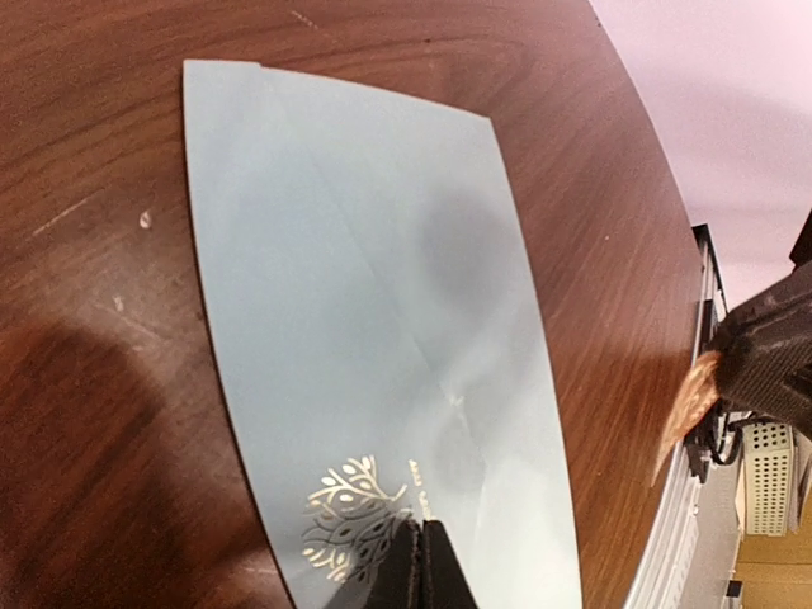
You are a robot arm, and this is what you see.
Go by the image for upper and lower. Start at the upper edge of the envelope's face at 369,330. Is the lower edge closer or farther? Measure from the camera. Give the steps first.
Normal (right, down, forward): x=0.64, y=-0.17, z=-0.75
Result: closer

